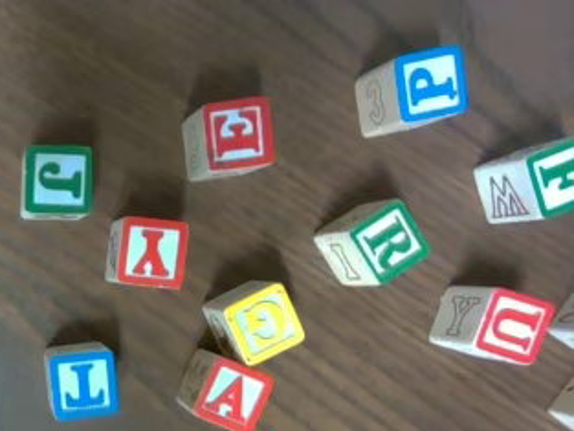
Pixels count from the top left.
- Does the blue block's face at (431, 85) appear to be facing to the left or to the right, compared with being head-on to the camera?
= To the right.
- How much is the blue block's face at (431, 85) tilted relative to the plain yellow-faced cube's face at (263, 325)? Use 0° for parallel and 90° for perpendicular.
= 0 degrees.
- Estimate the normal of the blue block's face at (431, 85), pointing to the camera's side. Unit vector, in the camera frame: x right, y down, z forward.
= (0.43, -0.07, -0.90)
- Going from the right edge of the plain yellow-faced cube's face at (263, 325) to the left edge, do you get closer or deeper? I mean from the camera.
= Closer.
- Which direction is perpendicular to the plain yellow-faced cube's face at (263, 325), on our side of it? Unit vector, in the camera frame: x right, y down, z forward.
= (0.43, -0.06, -0.90)
